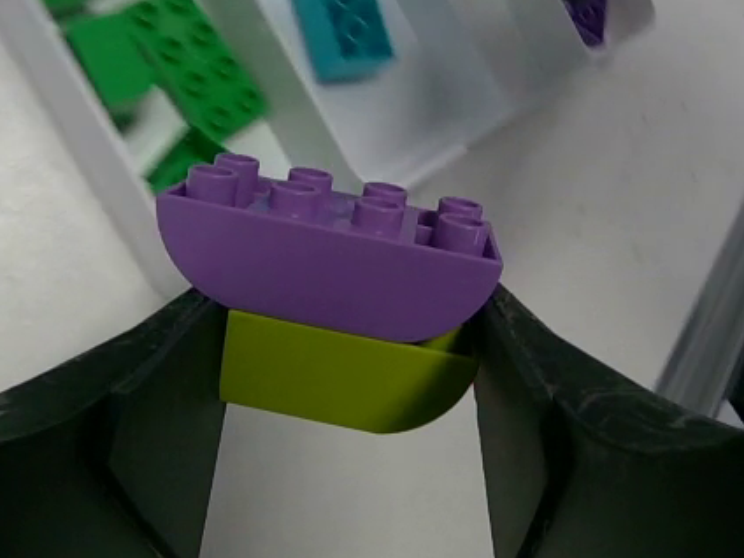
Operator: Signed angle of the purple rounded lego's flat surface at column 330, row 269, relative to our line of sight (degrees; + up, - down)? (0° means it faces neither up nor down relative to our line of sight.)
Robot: -23
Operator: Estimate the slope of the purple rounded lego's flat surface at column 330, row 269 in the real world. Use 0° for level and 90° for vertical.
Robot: 48°
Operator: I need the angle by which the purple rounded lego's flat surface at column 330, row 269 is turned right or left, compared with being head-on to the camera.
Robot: left by 8°
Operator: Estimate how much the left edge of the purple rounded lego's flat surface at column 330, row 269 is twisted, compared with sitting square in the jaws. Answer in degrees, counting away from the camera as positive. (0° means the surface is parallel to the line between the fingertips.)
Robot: 4
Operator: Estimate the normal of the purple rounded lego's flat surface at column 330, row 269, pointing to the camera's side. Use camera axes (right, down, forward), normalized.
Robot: x=-0.08, y=0.40, z=-0.91
